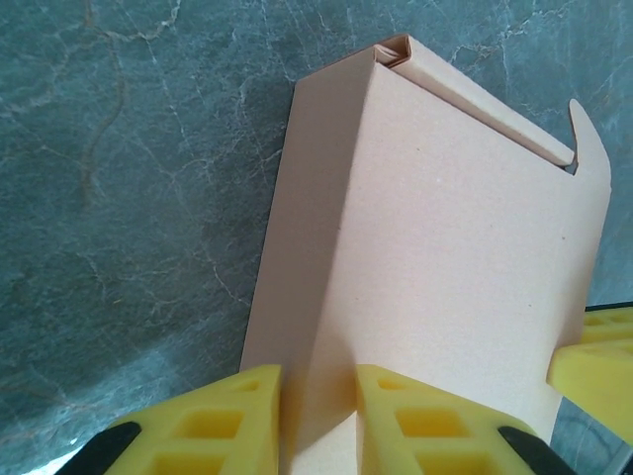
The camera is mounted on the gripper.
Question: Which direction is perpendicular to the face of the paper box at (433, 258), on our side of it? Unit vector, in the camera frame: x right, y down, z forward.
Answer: (0.55, 0.14, -0.82)

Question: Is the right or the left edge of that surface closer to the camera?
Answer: left

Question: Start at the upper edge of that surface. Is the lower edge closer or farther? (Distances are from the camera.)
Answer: farther

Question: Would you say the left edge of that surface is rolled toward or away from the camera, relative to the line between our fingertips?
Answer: toward

